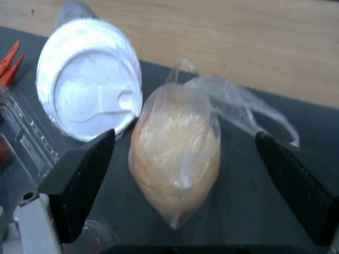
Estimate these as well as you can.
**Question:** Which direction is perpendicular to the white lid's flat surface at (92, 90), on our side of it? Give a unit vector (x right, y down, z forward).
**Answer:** (0.42, 0.56, -0.72)

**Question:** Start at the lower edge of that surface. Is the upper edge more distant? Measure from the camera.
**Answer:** no

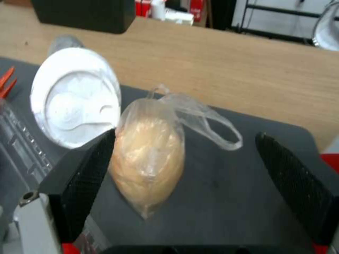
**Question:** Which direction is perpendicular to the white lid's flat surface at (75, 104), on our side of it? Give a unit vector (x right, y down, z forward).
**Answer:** (0.47, 0.45, -0.76)

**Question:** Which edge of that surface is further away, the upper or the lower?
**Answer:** the lower edge

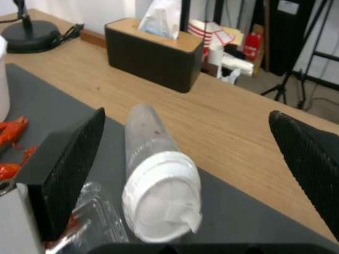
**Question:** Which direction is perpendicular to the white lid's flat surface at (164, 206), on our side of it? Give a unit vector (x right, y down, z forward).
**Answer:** (0.24, 0.44, -0.86)

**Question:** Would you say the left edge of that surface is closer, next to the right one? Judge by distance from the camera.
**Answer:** yes

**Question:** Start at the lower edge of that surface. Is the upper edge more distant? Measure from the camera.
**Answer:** no

